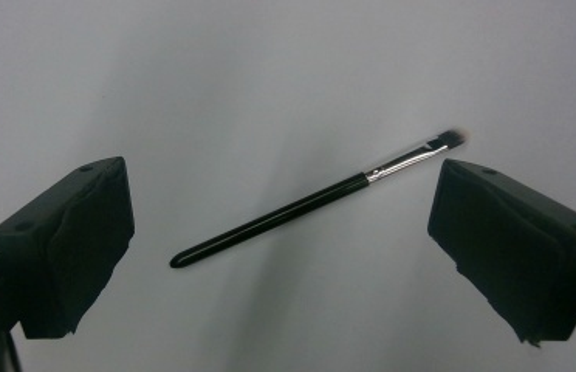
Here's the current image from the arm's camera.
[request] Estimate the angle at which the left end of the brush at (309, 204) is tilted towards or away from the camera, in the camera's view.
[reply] towards by 5°
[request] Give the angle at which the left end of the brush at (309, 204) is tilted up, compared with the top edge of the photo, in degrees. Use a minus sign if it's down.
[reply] -24
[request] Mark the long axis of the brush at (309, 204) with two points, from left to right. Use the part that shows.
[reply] (169, 265) and (463, 135)
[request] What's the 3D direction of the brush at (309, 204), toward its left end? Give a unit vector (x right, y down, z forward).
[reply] [-0.91, 0.41, -0.04]
